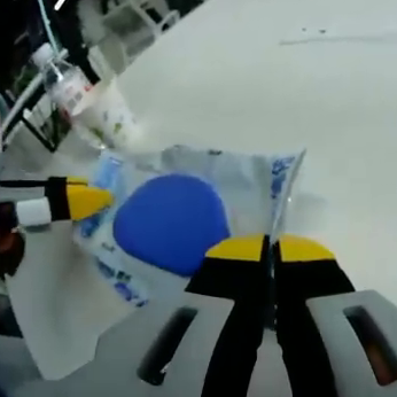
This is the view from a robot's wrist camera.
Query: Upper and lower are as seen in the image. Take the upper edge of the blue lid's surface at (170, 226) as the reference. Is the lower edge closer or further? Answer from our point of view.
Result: closer
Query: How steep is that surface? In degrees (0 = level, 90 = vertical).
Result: 3 degrees
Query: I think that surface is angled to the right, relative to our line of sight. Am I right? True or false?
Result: false
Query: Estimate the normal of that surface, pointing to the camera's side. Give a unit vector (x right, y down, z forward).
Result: [-0.53, -0.42, -0.73]
